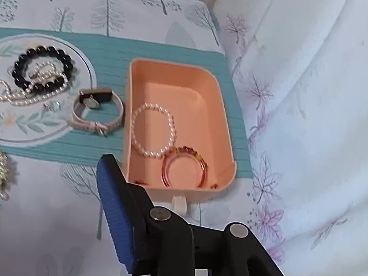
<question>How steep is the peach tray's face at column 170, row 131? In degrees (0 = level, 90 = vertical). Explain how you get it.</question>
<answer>Normal (right, down, forward): (0.37, -0.46, -0.80)
Up: (0.36, -0.46, -0.81)
Result: 1 degree</answer>
